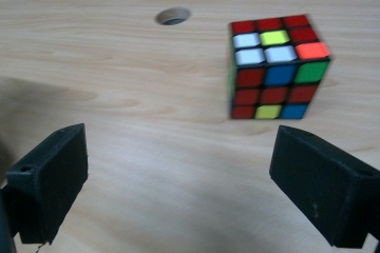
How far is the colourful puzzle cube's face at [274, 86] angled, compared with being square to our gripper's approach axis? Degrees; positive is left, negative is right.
8
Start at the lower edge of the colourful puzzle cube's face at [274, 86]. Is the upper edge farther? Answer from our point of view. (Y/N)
N
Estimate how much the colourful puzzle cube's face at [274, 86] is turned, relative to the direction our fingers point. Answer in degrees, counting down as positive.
33
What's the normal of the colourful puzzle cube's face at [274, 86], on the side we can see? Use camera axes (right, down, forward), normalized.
[-0.02, 0.78, -0.63]
